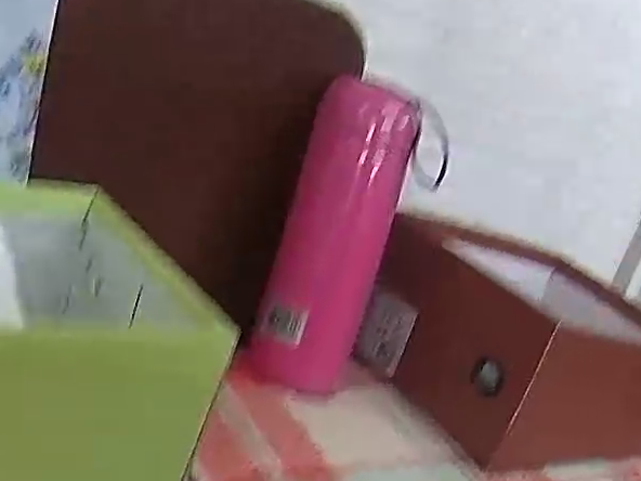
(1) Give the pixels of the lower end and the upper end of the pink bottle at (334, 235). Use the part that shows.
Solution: (289, 387) and (373, 83)
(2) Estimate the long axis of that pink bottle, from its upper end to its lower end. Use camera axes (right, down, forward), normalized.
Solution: x=-0.29, y=0.96, z=0.01
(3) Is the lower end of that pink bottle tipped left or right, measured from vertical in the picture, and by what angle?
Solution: left by 16°
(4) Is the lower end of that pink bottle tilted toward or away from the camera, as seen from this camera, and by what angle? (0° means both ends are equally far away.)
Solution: 0°
